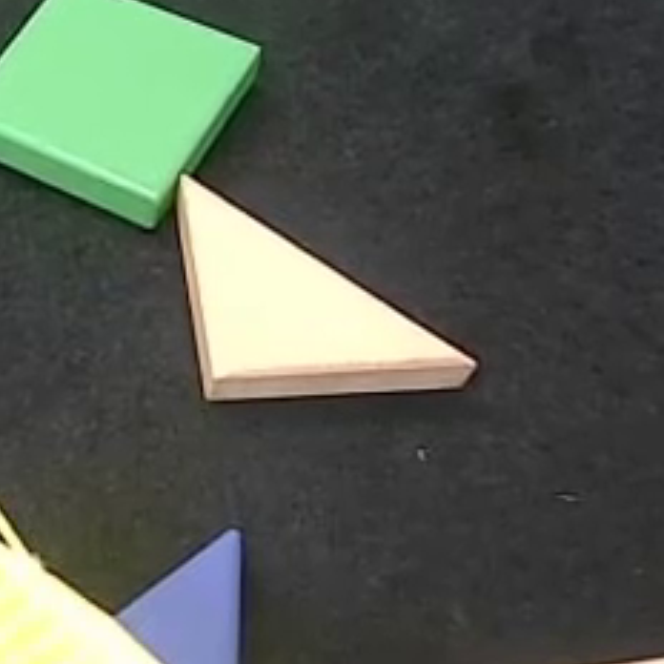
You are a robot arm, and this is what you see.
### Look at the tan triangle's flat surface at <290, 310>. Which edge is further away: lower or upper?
Upper

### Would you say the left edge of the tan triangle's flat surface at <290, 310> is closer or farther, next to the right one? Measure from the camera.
Closer

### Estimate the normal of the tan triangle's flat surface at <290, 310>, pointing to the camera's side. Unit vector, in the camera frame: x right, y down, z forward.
[0.22, -0.48, -0.85]

